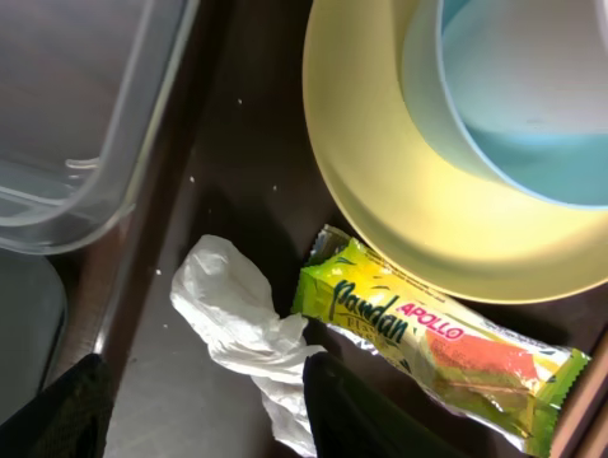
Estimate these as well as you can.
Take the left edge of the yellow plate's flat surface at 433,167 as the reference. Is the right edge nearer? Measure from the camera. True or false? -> false
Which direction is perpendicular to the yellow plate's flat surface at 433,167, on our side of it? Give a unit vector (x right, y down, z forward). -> [0.24, 0.07, -0.97]
